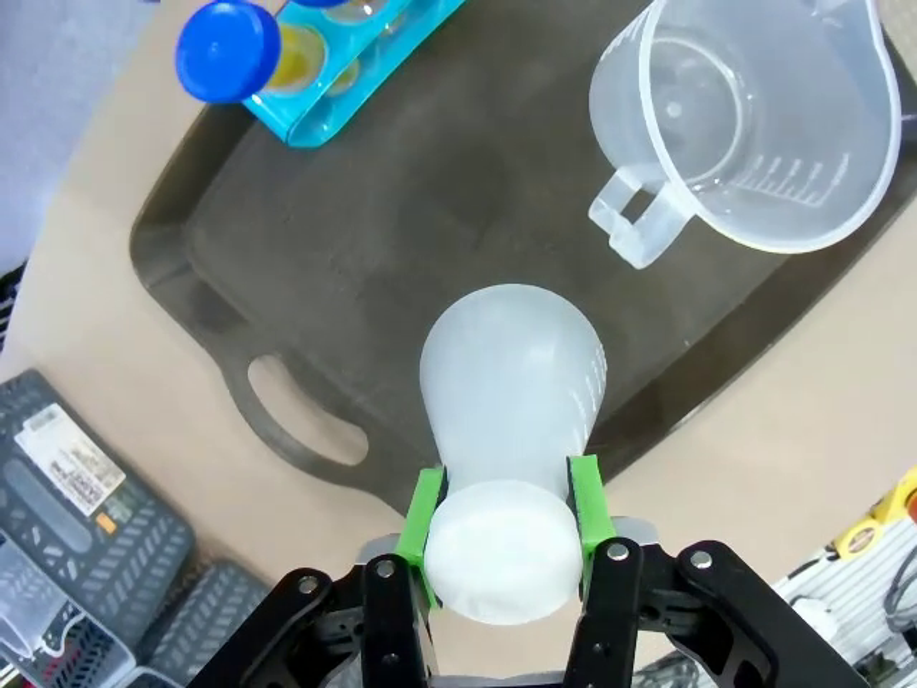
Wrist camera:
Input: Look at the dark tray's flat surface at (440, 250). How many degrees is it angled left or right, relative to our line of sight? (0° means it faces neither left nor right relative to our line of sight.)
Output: 7° left
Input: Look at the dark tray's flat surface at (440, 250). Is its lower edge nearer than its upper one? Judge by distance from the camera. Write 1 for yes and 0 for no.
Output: 0
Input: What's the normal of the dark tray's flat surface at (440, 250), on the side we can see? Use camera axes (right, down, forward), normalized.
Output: (-0.08, 0.37, -0.92)
